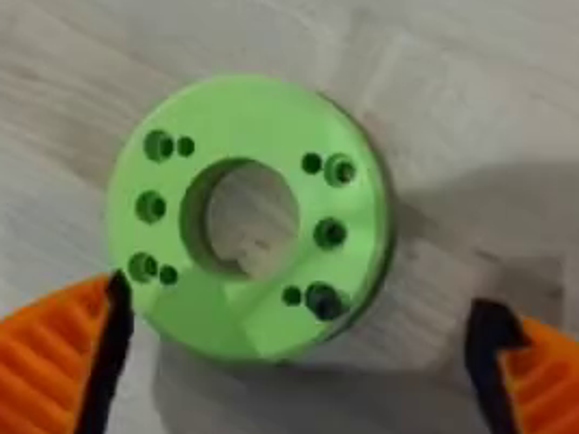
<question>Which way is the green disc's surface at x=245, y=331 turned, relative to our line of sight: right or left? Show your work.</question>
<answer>Normal (right, down, forward): x=-0.23, y=-0.02, z=-0.97
Result: Left.</answer>
